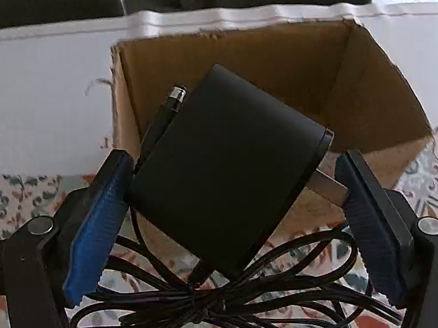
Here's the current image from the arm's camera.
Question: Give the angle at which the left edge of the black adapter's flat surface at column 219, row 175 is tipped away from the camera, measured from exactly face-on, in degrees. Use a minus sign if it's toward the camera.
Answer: 7

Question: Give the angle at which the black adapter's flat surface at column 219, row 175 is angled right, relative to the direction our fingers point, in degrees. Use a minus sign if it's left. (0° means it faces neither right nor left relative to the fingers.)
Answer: -7

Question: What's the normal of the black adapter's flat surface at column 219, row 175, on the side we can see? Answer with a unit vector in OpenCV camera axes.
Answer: x=-0.13, y=0.03, z=-0.99

